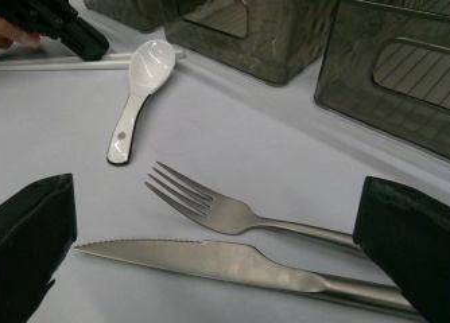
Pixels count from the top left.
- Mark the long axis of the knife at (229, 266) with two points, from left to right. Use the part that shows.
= (77, 238) and (418, 301)
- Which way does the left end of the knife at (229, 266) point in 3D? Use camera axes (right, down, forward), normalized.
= x=-0.99, y=-0.09, z=0.14
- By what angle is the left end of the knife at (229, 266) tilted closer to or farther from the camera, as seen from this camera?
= 6° farther.
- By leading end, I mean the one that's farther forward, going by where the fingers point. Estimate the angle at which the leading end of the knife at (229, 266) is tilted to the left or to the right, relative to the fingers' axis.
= 73° left.
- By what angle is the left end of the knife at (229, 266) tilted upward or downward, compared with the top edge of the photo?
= 11° up.
